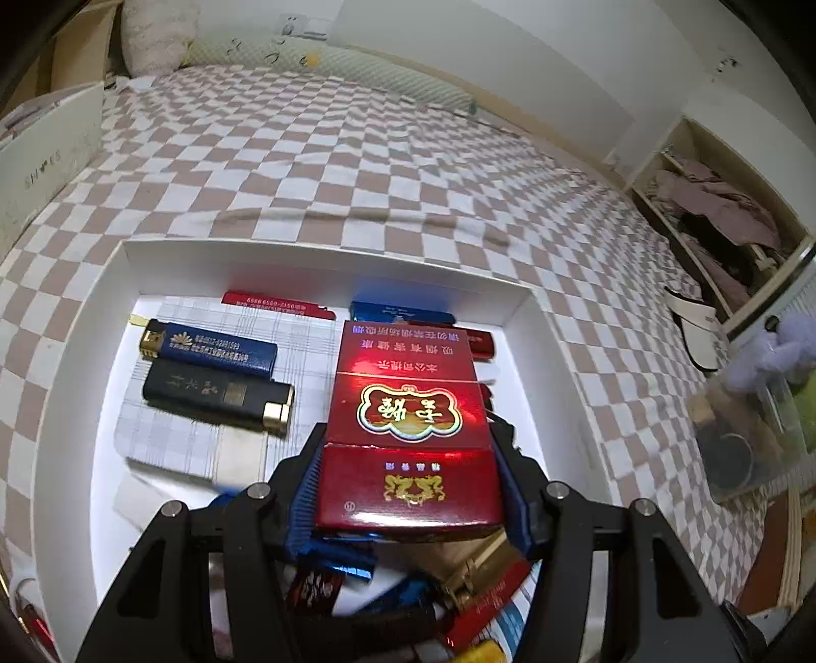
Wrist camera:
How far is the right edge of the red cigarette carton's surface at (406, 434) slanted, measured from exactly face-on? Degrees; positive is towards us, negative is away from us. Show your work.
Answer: Normal (right, down, forward): [0.12, -0.74, -0.66]
Result: -8
